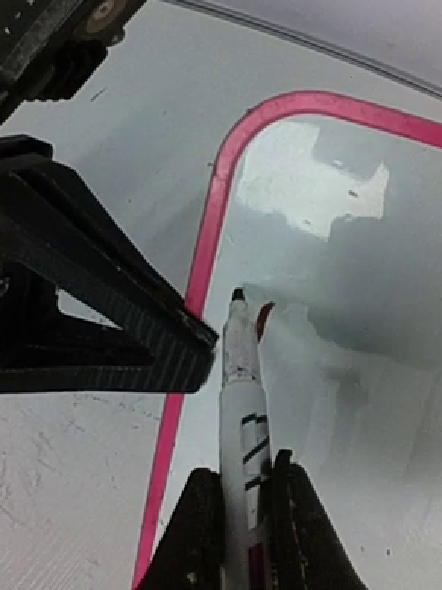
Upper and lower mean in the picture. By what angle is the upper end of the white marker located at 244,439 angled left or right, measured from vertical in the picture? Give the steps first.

Ends: upper 238,289; lower 250,589
Result: 2° left

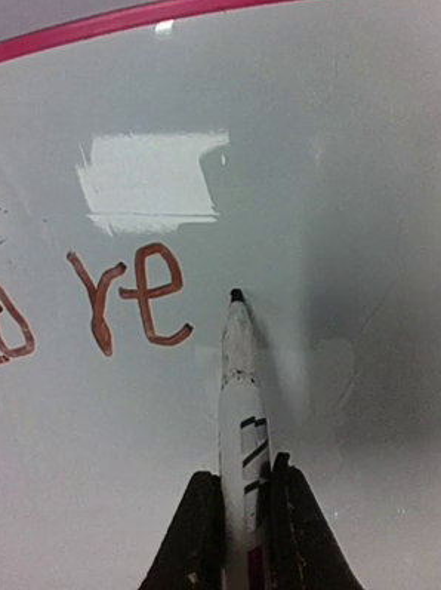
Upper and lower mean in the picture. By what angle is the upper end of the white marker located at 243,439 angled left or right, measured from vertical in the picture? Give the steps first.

Ends: upper 239,289; lower 248,589
Result: 2° left

